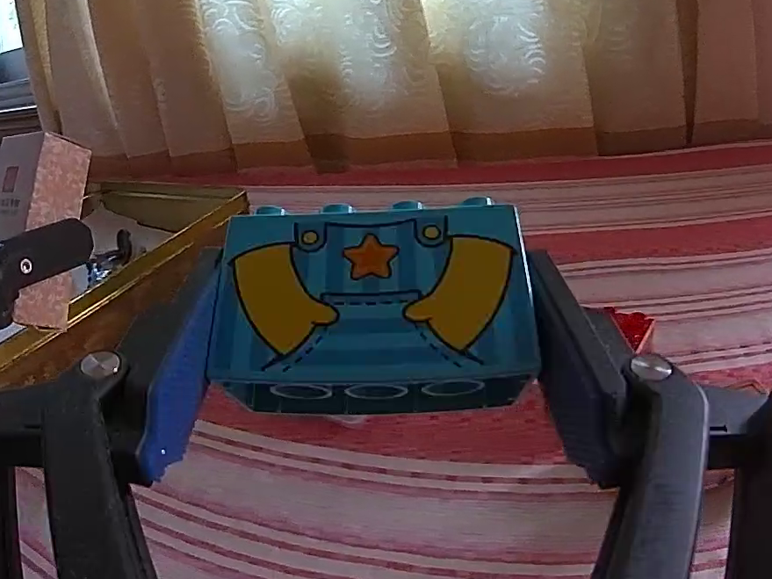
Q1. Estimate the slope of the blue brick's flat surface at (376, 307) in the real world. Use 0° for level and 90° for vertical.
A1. 39 degrees

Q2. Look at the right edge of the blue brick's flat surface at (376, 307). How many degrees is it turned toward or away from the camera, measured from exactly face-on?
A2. 5 degrees toward

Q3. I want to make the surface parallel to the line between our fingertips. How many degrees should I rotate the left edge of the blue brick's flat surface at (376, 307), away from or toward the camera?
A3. Turn it 5 degrees toward the camera

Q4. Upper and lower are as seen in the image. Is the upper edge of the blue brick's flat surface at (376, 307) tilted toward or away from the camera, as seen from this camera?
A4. Away

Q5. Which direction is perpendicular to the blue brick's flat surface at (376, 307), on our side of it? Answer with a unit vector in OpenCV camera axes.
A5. (-0.06, -0.36, -0.93)

